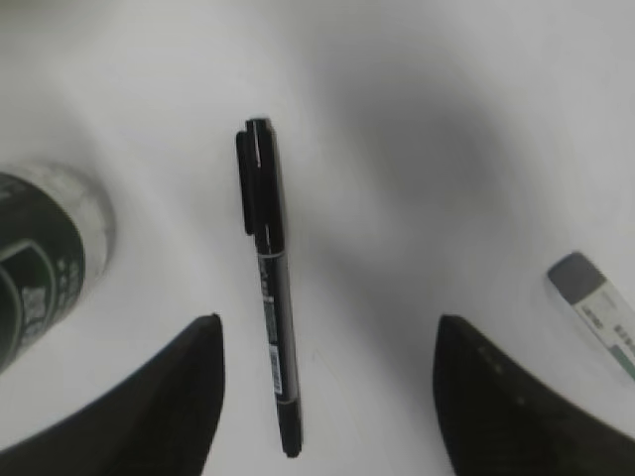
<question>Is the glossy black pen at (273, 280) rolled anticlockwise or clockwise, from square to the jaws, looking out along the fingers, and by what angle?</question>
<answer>5 deg anticlockwise.</answer>
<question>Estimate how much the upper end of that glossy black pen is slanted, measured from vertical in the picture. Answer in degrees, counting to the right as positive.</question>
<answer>-7</answer>
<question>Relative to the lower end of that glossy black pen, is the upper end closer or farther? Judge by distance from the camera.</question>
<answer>Closer.</answer>
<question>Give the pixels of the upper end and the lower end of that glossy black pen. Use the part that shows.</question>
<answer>(254, 119) and (295, 456)</answer>
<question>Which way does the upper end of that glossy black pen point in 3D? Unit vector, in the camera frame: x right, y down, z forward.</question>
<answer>[-0.09, -0.94, -0.33]</answer>
